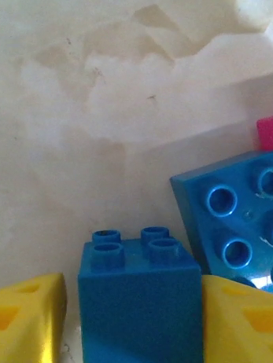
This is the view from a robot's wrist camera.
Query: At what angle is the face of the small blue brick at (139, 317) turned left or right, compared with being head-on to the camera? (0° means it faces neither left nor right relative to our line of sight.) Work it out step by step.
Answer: Normal (right, down, forward): (0.03, 0.05, -1.00)
Result: Right by 2°
